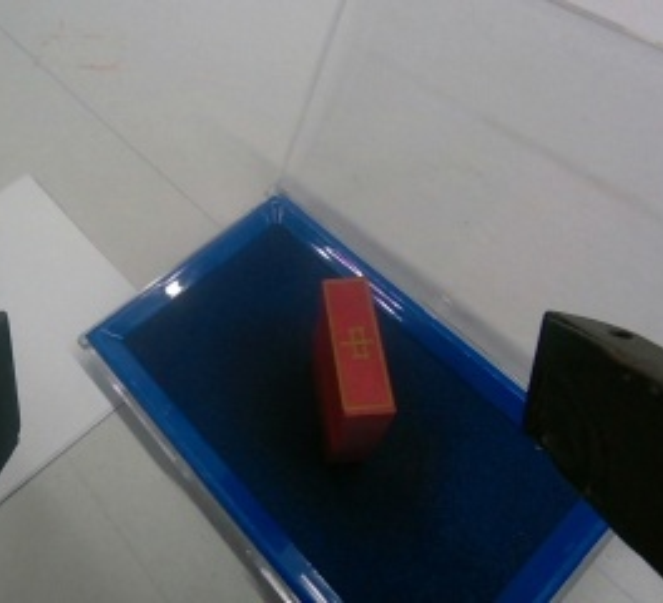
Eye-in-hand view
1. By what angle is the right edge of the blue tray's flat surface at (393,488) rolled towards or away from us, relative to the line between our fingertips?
towards by 5 degrees
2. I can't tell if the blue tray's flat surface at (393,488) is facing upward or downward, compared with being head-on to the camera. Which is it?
up
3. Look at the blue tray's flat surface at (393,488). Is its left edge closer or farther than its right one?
closer
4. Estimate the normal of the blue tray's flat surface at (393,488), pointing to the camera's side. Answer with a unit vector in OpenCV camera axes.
(0.09, -0.49, -0.87)
